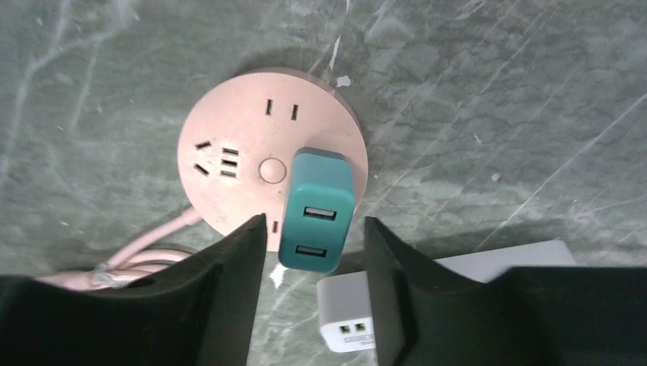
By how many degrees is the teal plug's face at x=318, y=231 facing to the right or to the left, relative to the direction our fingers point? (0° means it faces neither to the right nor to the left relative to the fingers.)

2° to the right

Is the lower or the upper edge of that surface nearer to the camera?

the upper edge

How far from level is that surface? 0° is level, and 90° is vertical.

3°

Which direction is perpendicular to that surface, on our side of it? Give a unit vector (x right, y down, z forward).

x=0.02, y=0.41, z=-0.91

